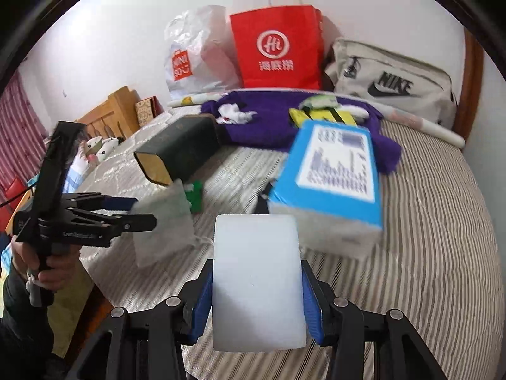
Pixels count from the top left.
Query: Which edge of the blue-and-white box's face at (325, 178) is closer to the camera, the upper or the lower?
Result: lower
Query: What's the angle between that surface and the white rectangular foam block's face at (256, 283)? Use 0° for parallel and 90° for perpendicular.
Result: 12°
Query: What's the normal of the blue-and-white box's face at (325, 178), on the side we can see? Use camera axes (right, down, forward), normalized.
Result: x=-0.16, y=-0.71, z=-0.68
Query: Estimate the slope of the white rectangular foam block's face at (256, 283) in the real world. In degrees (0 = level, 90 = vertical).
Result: 11°
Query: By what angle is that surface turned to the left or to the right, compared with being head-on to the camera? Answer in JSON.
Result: {"direction": "none", "degrees": 0}
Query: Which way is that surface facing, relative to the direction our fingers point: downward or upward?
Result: up
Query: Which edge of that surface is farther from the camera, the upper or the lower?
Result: upper
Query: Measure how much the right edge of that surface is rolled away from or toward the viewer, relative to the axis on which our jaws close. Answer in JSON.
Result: {"direction": "none", "degrees": 0}
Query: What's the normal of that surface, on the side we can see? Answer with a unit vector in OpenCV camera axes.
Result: x=-0.02, y=-0.60, z=-0.80
